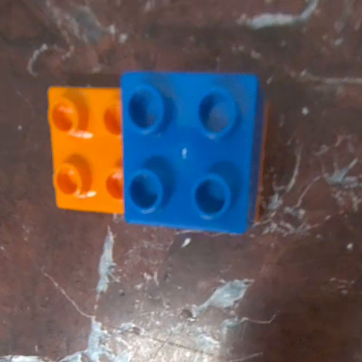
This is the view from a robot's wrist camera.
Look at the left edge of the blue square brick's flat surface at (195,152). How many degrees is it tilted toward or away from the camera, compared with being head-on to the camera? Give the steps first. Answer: Normal (right, down, forward): (-0.27, -0.01, -0.96)
Result: 13 deg away from the camera
